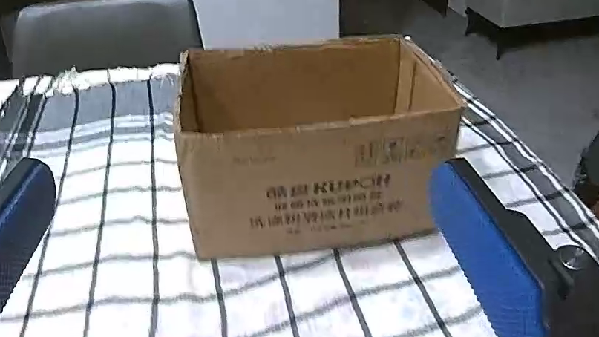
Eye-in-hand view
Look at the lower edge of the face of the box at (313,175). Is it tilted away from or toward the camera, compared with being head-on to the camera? away
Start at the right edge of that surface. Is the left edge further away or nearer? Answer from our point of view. nearer
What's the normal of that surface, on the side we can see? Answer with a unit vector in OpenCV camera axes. (0.14, 0.65, -0.74)
